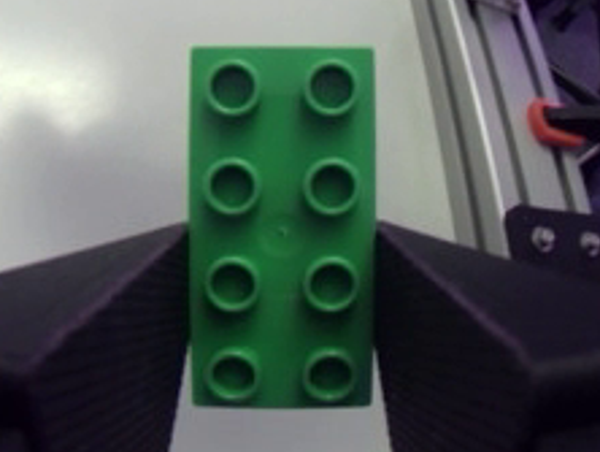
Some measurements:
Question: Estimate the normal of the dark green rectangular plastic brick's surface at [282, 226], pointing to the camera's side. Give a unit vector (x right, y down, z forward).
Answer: [-0.03, 0.03, -1.00]

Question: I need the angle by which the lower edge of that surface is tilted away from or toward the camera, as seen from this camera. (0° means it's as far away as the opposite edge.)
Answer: Away by 2 degrees

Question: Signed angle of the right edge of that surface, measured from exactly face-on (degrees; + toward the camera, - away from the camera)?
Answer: 3

